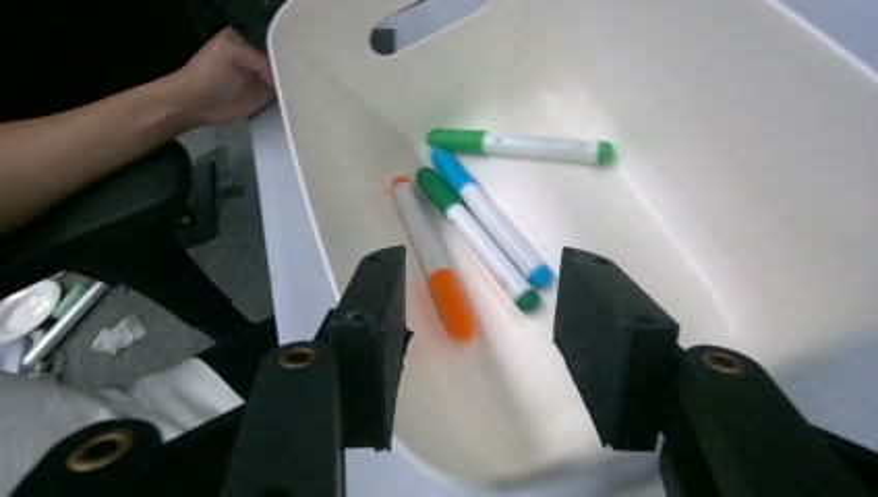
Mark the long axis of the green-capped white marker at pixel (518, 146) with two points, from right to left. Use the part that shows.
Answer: (614, 154) and (427, 138)
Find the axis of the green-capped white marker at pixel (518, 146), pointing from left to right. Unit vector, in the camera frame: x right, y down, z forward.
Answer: [0.93, 0.16, -0.32]
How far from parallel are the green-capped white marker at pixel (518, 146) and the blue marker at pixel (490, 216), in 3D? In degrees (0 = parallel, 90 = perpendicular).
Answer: 42 deg.
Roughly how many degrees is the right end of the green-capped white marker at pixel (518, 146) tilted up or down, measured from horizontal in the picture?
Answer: Down by 5 deg.
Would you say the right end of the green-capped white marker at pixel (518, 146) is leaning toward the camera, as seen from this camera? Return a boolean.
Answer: True
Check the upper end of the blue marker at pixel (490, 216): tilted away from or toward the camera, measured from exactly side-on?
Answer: Away.
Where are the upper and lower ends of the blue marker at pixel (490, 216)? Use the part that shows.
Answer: (434, 149) and (547, 284)
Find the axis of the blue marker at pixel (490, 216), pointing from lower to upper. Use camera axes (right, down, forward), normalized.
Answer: [-0.51, -0.71, 0.49]
